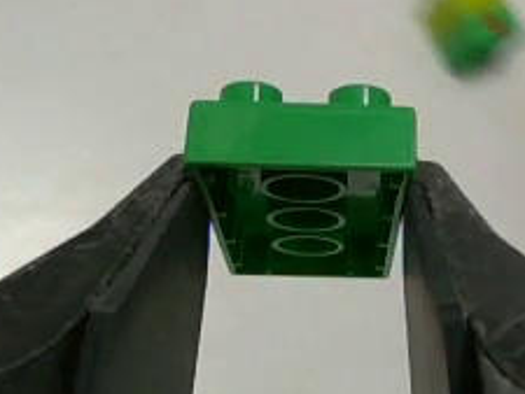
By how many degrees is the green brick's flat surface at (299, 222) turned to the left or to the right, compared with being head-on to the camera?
6° left
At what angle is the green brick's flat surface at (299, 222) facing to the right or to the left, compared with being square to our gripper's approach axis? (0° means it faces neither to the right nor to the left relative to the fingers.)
1° left
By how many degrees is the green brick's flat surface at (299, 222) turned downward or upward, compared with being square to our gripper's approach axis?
8° down
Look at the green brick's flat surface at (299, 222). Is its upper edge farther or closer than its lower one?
Closer
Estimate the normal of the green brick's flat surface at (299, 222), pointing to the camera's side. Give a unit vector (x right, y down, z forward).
[-0.06, 0.91, -0.40]
